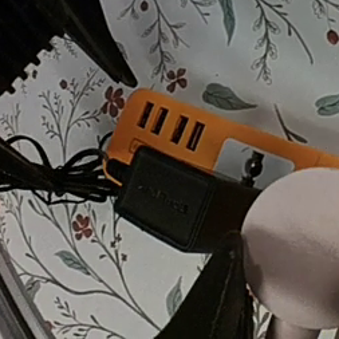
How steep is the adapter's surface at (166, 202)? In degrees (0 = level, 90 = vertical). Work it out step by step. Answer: Normal (right, down, forward): (-0.55, -0.18, -0.81)
Up: (-0.56, -0.18, -0.81)
Result: 0 deg
